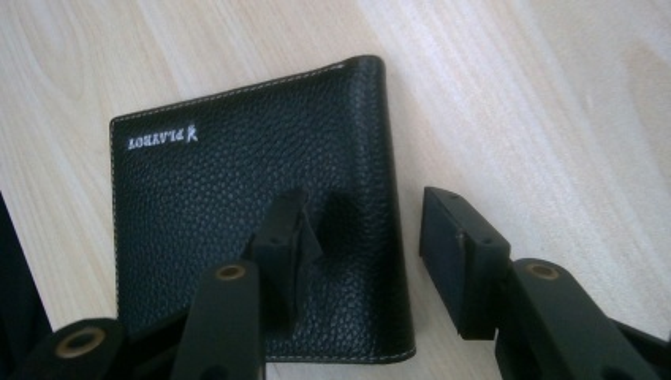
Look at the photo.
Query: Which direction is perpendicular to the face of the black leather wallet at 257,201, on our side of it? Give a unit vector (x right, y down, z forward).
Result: x=-0.26, y=-0.02, z=-0.97
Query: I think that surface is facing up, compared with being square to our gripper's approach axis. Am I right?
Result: Yes
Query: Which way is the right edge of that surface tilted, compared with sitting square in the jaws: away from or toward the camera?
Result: Toward the camera
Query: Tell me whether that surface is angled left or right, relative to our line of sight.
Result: Left
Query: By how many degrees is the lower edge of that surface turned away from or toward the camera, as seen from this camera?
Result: 0°
